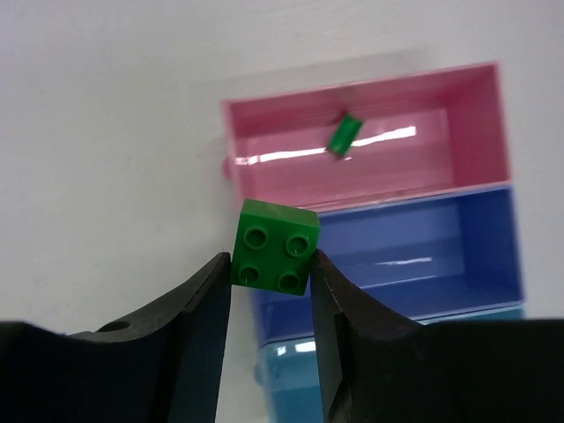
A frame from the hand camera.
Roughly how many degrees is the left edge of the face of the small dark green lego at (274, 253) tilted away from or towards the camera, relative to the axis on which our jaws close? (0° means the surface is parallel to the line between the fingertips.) 1 degree towards
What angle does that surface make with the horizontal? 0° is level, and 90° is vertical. 4 degrees
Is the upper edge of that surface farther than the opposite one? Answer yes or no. no
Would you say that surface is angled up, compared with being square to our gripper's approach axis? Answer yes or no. yes
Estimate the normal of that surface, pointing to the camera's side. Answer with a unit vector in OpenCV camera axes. (0.00, 0.10, -0.99)
